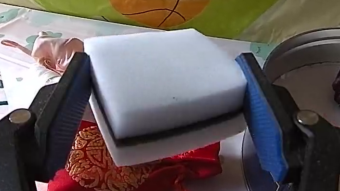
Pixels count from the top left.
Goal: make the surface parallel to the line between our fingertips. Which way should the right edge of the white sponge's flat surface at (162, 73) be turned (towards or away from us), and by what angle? Turn it 3° towards us
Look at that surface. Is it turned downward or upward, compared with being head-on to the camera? Up
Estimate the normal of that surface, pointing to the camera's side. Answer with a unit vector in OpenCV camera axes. [0.07, -0.71, -0.71]
